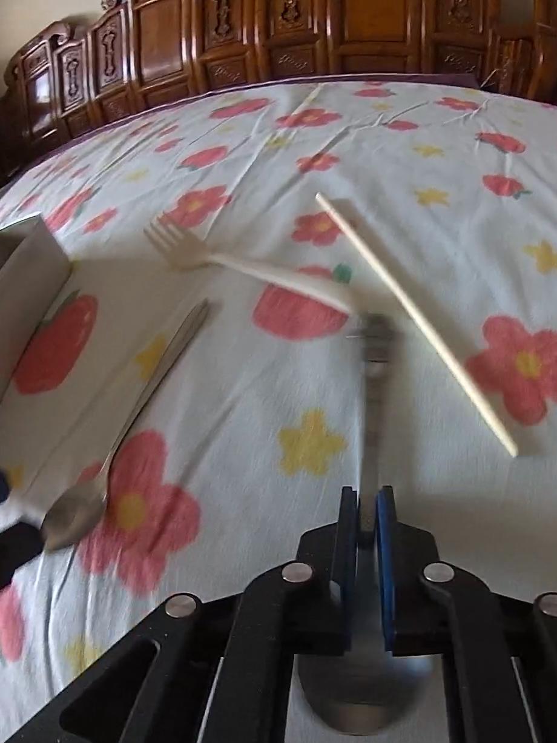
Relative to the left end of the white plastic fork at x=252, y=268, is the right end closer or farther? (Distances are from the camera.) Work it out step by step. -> Ends: right x=364, y=306; left x=141, y=237
Axis, left to right (right, down, forward): (0.79, 0.38, -0.48)
Result: Closer.
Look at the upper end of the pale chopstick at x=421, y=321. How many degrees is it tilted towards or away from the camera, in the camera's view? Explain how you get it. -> Ends: upper x=316, y=194; lower x=516, y=456
Axis, lower to upper (right, down, forward): (-0.33, -0.75, 0.58)
Result: 38° away.
